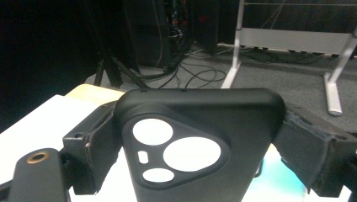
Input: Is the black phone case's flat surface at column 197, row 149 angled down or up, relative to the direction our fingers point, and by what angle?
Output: 12 deg down
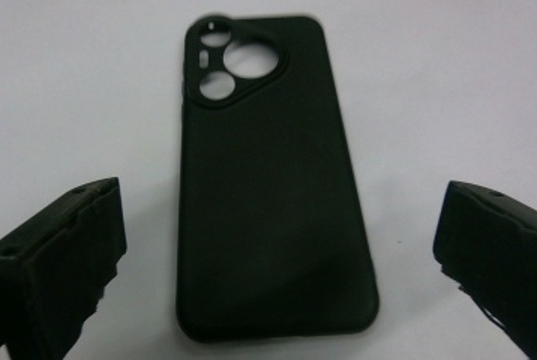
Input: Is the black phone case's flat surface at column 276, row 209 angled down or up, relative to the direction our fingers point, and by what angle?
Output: 40 deg up
